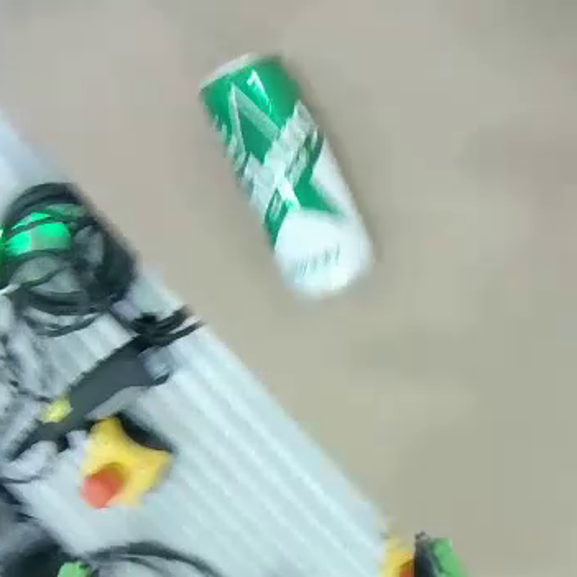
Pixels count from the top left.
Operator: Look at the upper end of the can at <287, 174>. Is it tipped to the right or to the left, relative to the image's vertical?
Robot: left
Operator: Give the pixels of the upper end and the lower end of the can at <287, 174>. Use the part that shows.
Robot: <230, 61> and <341, 289>
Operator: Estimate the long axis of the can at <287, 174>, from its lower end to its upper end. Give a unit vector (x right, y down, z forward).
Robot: [-0.42, -0.90, -0.10]
